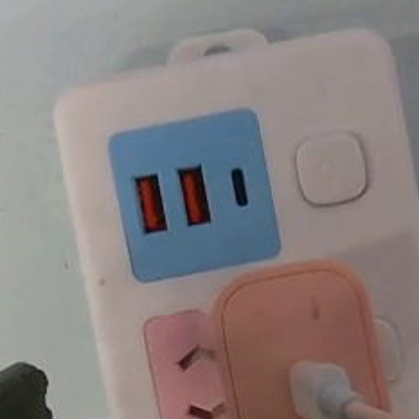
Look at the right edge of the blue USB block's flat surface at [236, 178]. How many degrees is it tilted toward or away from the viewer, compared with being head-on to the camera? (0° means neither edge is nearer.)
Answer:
3 degrees toward.
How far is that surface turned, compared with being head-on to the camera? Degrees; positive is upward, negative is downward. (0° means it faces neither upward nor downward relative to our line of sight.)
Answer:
7
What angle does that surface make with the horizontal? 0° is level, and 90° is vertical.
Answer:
0 degrees.
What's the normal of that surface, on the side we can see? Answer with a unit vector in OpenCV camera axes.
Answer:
x=-0.08, y=-0.08, z=-0.99
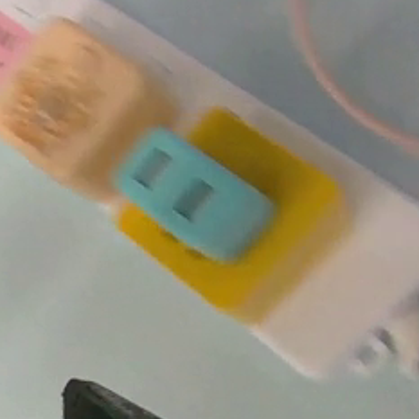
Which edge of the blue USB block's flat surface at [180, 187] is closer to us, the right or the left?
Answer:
Right.
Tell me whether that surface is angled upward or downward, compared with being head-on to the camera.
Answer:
Up.
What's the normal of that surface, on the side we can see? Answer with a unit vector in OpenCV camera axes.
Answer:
x=-0.24, y=-0.17, z=-0.96
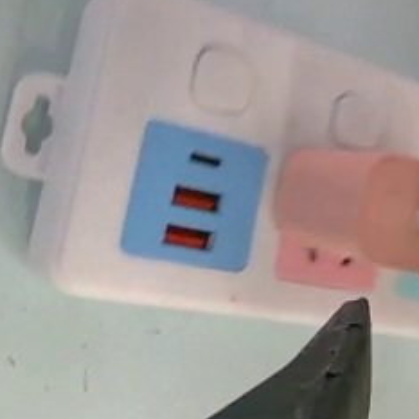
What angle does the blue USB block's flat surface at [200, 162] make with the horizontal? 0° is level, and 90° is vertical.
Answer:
1 degree.
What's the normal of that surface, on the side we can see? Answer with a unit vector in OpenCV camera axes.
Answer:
x=0.38, y=0.05, z=-0.92
